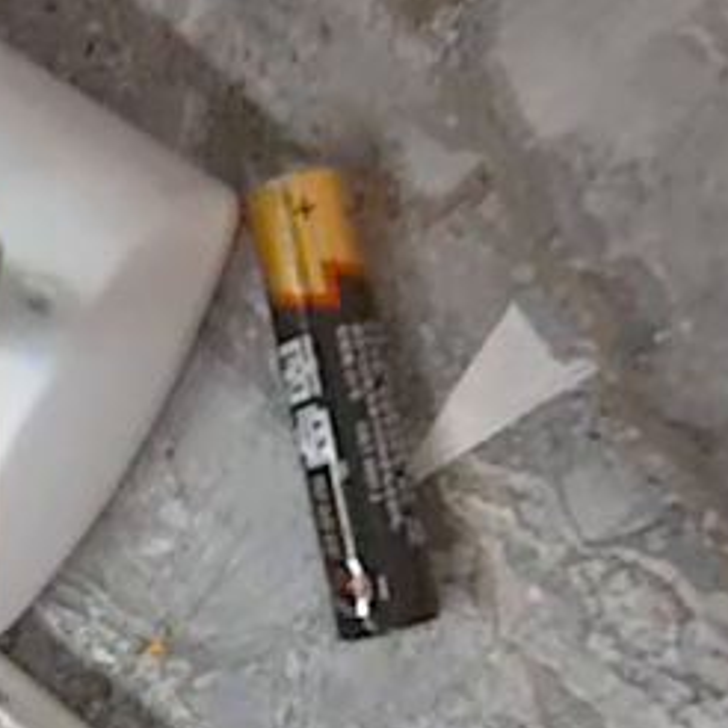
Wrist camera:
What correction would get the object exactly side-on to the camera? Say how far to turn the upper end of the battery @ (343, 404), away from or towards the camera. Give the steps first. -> Ends: upper (294, 171); lower (391, 632)
Axis, lower to upper (right, down, forward): x=-0.23, y=-0.96, z=0.14
Result: Turn it towards the camera by 7°
